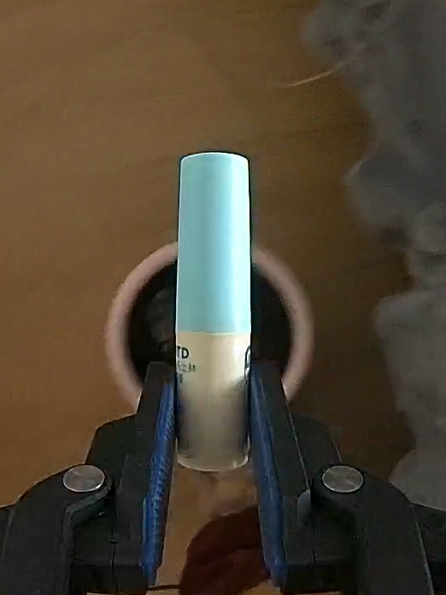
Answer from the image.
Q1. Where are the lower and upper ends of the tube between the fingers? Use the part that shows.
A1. (213, 472) and (215, 152)

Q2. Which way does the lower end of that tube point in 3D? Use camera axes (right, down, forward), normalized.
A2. [-0.01, 1.00, -0.01]

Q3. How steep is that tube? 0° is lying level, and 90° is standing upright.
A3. 1°

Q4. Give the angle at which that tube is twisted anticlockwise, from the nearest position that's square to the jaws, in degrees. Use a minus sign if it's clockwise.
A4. 0

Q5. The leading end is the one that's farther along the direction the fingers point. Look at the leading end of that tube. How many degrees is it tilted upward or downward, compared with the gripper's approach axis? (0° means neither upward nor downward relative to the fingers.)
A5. 68° up

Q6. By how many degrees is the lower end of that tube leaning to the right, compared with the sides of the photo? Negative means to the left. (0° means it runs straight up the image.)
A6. 0

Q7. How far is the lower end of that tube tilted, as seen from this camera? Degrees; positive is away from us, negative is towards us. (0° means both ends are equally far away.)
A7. 1

